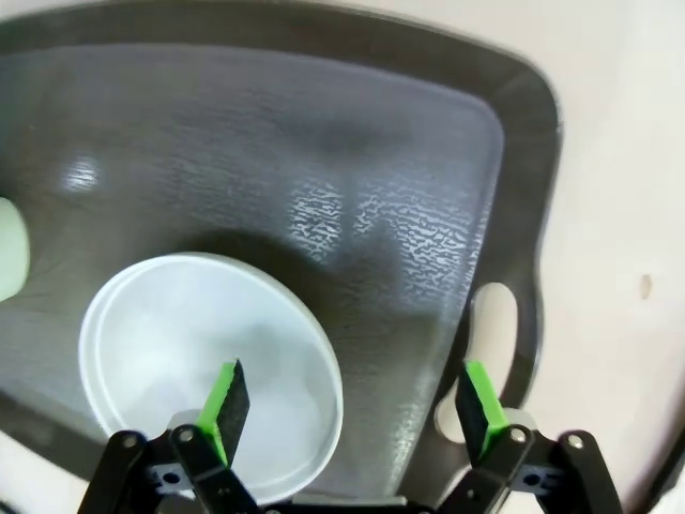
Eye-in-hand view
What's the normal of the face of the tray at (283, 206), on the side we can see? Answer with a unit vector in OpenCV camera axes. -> [-0.04, 0.15, -0.99]
